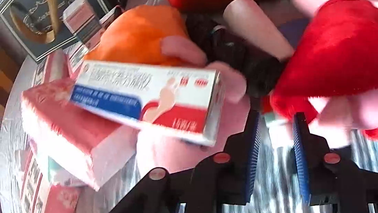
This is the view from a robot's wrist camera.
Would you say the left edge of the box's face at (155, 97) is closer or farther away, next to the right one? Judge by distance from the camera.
Farther away
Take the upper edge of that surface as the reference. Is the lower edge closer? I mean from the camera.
Yes
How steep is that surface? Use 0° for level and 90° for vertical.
5°
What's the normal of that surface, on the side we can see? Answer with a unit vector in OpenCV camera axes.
[-0.41, -0.34, -0.85]
